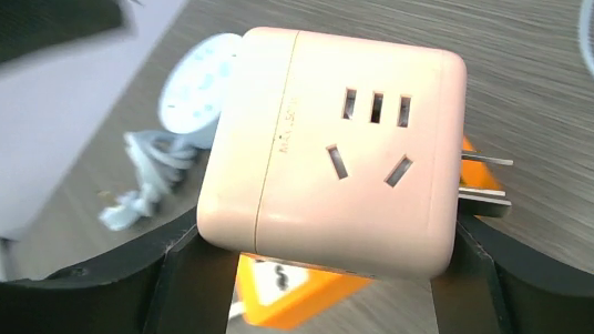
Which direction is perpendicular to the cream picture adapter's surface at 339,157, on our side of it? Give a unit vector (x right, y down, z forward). x=-0.12, y=-0.23, z=-0.96
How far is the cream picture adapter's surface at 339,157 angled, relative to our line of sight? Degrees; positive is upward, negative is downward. 15
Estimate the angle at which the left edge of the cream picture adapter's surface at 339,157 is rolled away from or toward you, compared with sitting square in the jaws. Away from me by 2°.
